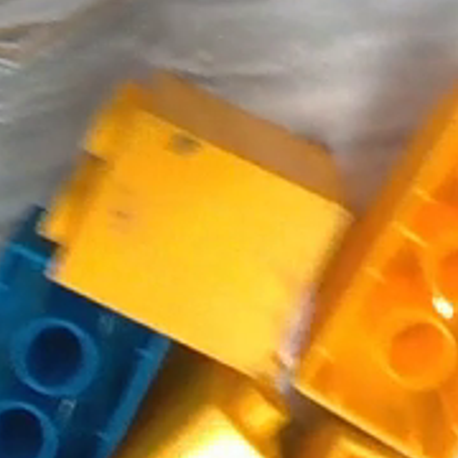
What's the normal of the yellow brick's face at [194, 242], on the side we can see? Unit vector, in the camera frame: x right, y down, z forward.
(-0.03, 0.33, -0.94)
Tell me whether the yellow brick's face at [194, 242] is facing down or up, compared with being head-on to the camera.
down
